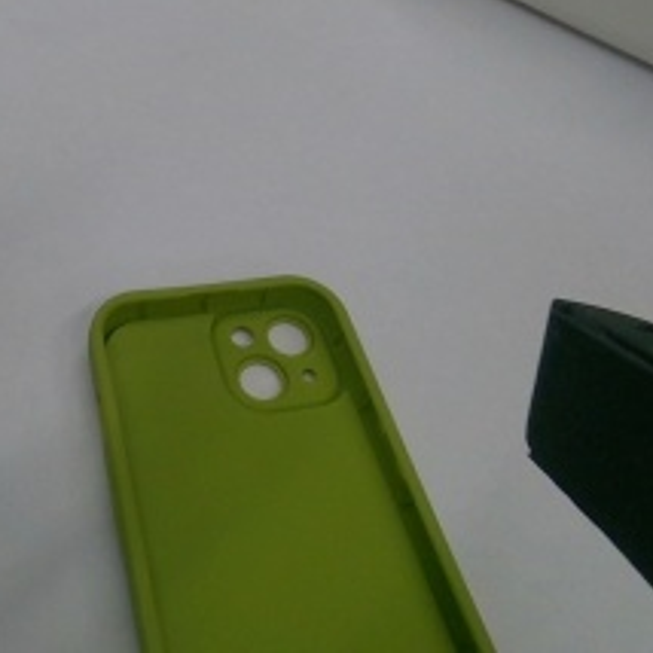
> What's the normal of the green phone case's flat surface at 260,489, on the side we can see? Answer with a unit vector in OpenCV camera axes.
x=0.30, y=-0.56, z=-0.77
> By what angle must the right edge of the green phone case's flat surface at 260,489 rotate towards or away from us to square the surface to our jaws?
turn it towards us by 5 degrees
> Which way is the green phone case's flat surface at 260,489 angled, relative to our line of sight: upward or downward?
upward
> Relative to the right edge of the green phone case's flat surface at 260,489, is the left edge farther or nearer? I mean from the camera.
nearer
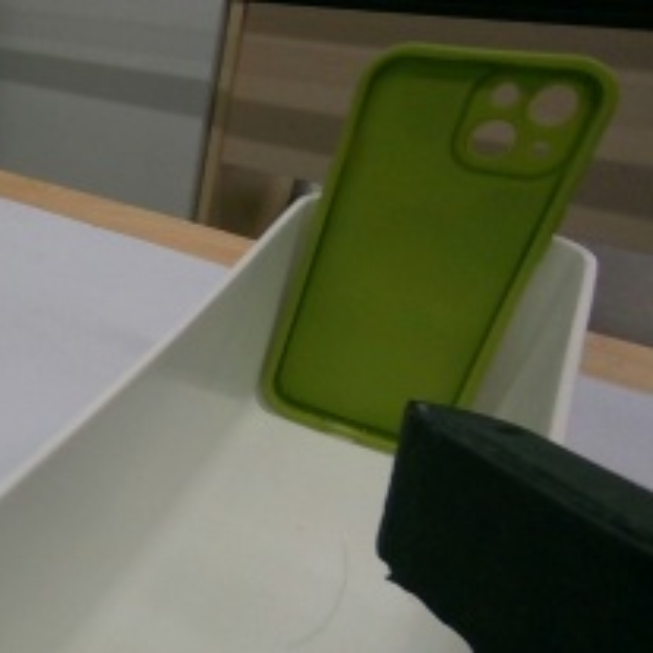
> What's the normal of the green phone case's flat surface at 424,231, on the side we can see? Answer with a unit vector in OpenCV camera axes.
x=-0.12, y=0.29, z=-0.95
